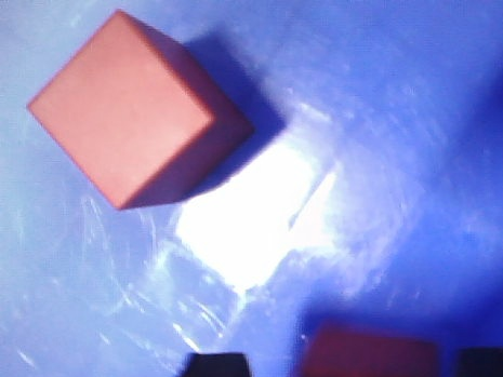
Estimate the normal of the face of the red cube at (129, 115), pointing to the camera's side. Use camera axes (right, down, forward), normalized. x=-0.18, y=-0.04, z=-0.98
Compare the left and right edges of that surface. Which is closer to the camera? The right edge.
